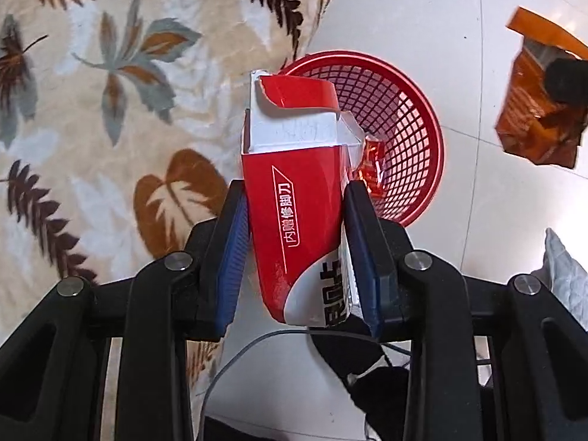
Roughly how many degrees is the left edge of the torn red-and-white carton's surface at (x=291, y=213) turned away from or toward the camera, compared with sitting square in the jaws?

0 degrees

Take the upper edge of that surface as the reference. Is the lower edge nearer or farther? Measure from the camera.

farther

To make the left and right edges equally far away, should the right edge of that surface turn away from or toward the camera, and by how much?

turn it away from the camera by 1 degree

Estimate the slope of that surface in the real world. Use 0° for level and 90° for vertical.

20 degrees

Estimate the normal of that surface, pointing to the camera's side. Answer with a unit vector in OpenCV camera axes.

(0.00, 0.21, -0.98)

